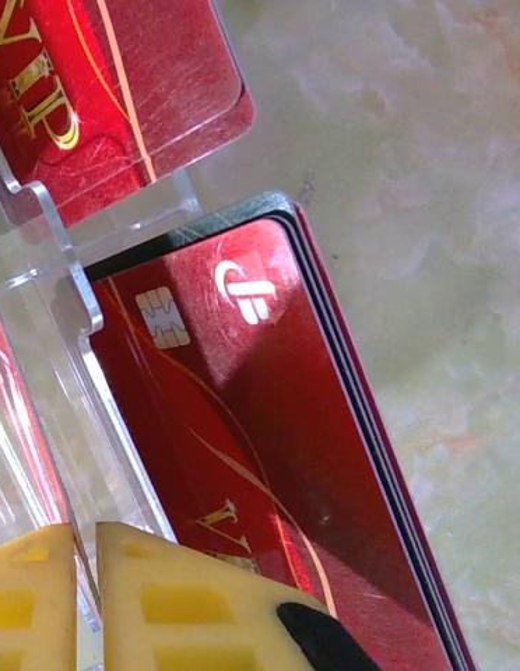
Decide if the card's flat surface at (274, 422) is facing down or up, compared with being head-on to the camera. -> down
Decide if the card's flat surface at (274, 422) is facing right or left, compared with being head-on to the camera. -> left
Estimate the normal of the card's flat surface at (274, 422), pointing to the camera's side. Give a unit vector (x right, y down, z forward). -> (-0.45, 0.39, -0.80)
